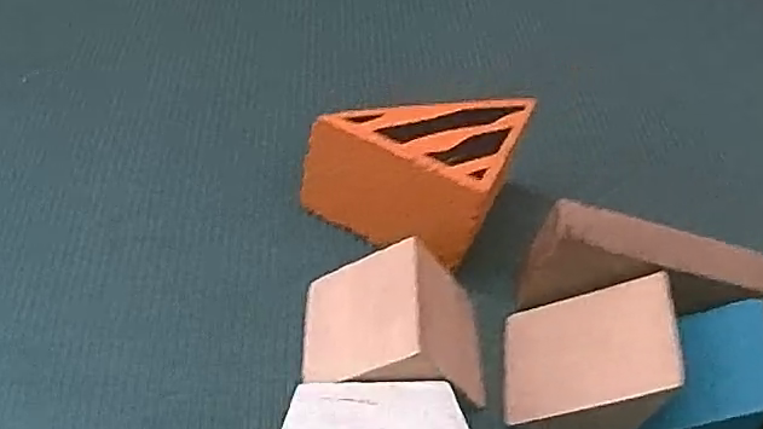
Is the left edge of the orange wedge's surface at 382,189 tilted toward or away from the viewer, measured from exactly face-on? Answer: Away.
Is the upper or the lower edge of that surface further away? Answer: Lower.
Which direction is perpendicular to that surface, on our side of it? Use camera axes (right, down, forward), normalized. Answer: x=-0.43, y=0.56, z=-0.71
